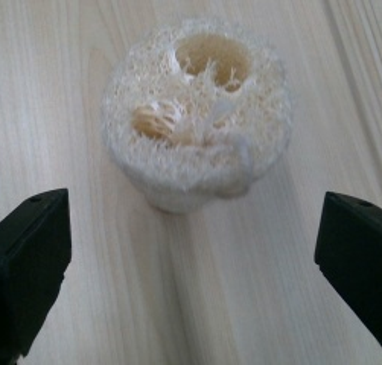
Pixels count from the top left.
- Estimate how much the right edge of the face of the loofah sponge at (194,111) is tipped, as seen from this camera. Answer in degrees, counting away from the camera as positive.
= -1
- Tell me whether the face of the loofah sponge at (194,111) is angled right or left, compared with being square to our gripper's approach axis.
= left
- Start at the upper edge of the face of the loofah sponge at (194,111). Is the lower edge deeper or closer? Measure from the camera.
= closer
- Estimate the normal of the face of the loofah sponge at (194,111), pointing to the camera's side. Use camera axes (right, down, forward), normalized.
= (-0.02, -0.34, -0.94)
